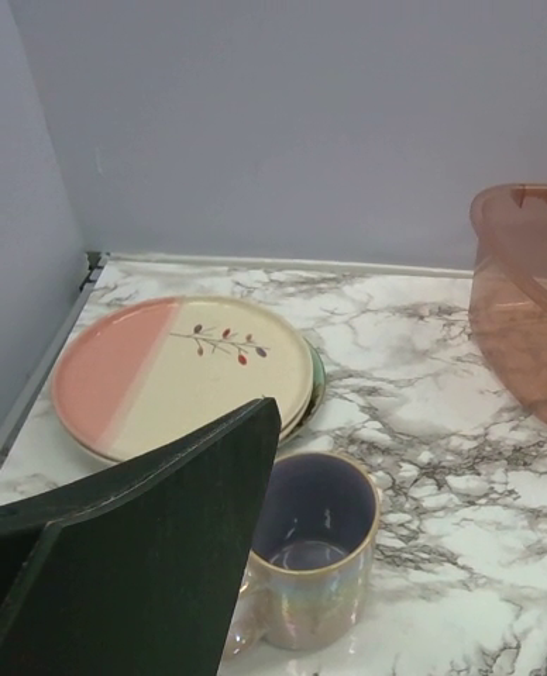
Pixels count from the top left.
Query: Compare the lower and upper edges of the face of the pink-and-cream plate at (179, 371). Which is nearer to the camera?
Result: lower
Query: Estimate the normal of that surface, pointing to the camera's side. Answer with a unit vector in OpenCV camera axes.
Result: x=-0.02, y=-0.72, z=-0.70
